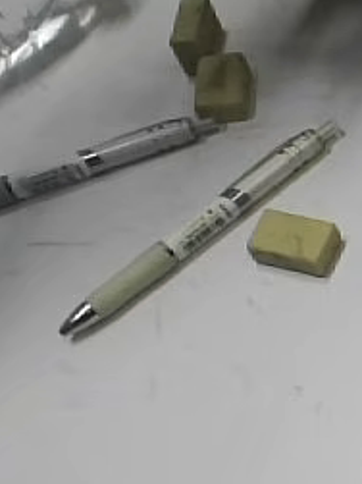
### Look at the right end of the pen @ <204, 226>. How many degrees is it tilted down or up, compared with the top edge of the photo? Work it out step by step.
Ends: right <335, 123>; left <64, 336>
Result: Up by 38°.

